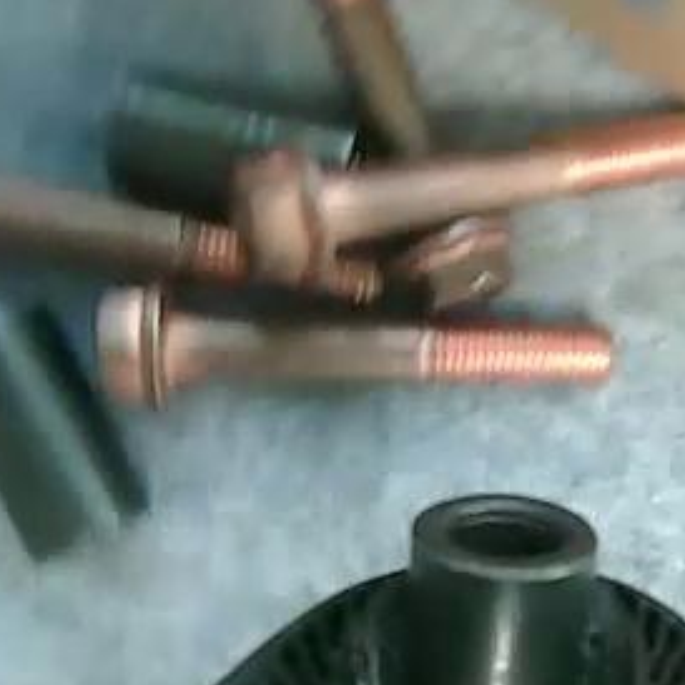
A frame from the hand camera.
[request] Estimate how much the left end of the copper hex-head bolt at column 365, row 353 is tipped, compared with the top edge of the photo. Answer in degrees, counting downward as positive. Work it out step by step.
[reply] Ends: left column 96, row 347; right column 613, row 358
Result: -1
